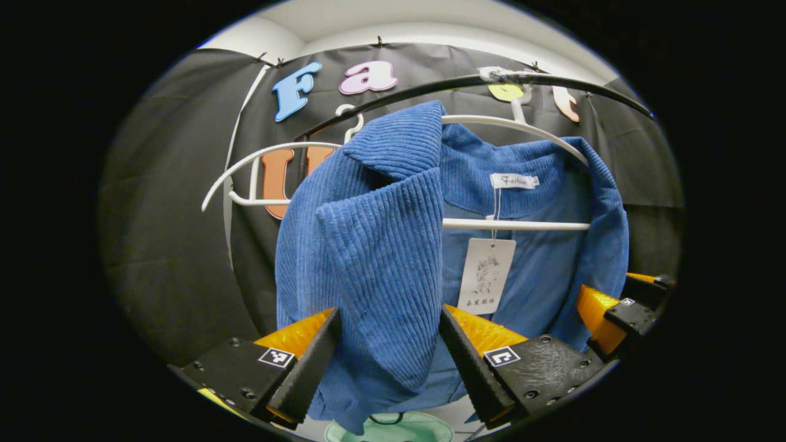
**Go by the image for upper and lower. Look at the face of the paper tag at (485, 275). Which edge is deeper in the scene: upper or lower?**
Lower

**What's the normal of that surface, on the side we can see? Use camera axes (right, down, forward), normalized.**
(0.00, 0.15, -0.99)

